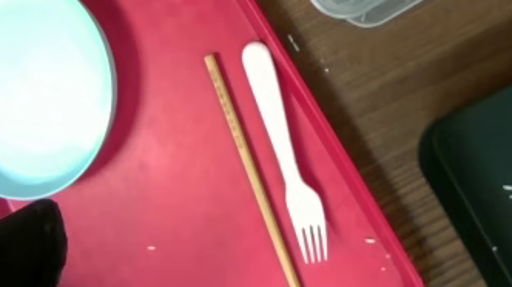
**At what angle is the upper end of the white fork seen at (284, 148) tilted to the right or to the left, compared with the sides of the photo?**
to the left by 17 degrees

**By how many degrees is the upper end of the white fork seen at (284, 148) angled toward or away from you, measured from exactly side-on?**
toward me by 10 degrees

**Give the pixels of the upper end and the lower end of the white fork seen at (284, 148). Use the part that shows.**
(251, 43) and (319, 261)

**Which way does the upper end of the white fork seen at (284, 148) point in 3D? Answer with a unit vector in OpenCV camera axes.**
[-0.30, -0.94, -0.14]

